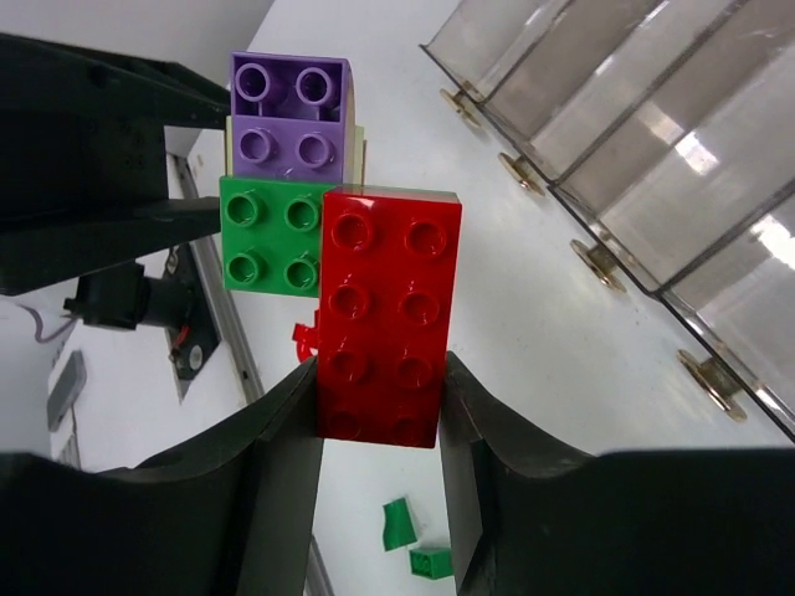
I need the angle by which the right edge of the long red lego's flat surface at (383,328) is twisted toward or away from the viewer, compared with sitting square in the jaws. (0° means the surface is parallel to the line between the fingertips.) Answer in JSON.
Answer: {"direction": "toward", "degrees": 2}
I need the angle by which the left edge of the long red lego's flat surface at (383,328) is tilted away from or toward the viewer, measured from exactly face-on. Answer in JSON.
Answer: {"direction": "away", "degrees": 4}
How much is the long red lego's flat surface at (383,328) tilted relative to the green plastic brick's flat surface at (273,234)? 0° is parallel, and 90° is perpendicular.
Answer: 2 degrees
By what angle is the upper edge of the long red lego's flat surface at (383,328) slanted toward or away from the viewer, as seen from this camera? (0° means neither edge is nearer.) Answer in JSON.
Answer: {"direction": "toward", "degrees": 18}
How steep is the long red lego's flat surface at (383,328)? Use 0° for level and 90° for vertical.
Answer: 47 degrees
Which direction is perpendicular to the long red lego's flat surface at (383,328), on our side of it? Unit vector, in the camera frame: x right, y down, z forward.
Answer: x=-0.04, y=0.25, z=-0.97
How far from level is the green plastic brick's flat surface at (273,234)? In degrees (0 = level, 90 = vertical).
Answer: 45 degrees
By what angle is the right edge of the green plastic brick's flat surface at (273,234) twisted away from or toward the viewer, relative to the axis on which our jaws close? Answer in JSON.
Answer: {"direction": "toward", "degrees": 4}
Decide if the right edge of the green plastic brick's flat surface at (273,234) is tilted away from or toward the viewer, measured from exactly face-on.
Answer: toward
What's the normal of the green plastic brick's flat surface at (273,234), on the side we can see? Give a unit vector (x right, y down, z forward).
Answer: x=-0.07, y=0.25, z=-0.97
